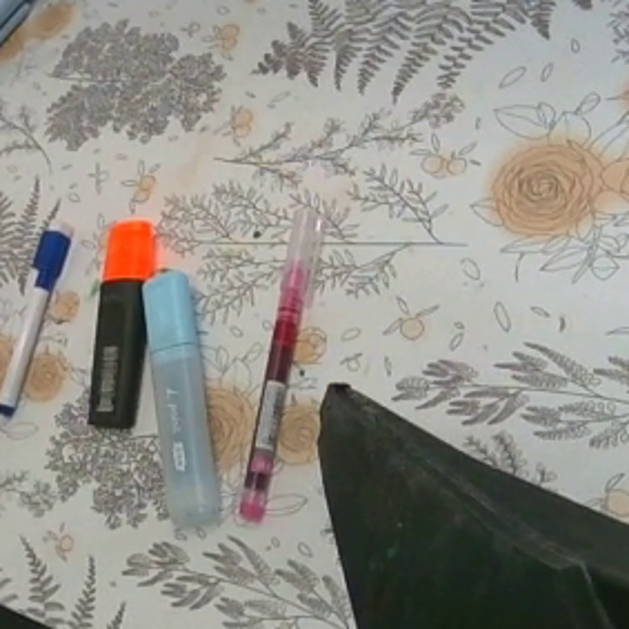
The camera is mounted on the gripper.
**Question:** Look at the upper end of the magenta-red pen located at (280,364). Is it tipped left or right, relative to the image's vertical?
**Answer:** Right.

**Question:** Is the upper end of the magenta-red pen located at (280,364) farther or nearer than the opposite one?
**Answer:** Farther.

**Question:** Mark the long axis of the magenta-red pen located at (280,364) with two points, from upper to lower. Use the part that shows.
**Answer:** (310,209) and (249,521)

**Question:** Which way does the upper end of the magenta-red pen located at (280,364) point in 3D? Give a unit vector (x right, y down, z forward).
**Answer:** (0.17, -0.93, 0.32)

